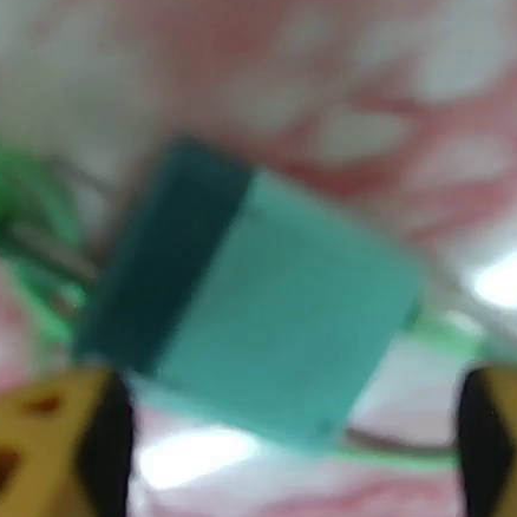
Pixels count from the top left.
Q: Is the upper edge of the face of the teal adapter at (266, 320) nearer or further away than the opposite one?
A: nearer
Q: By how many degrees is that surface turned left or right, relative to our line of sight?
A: 11 degrees right
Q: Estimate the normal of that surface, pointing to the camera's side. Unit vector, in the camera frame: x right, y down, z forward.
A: (0.16, 0.32, -0.93)
